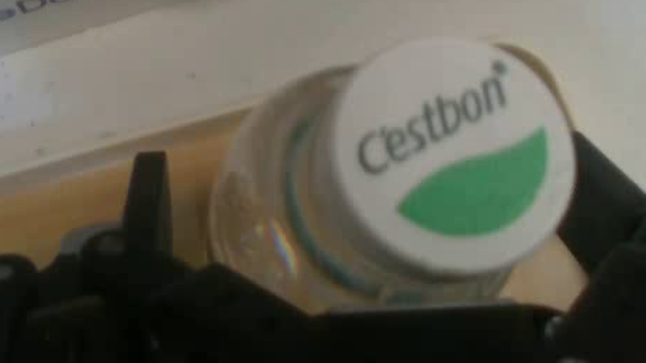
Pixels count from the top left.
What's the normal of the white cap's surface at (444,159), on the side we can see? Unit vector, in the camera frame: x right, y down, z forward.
[0.12, -0.16, -0.98]
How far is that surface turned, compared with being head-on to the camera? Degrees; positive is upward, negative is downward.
11
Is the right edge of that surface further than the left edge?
yes
